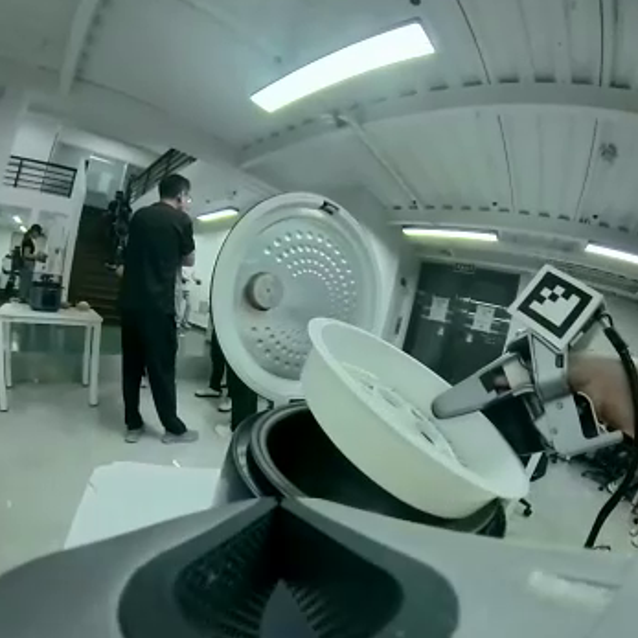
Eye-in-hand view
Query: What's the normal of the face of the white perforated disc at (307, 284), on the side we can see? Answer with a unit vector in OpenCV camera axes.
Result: x=0.65, y=0.12, z=-0.75
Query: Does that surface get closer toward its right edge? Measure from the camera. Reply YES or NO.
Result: NO
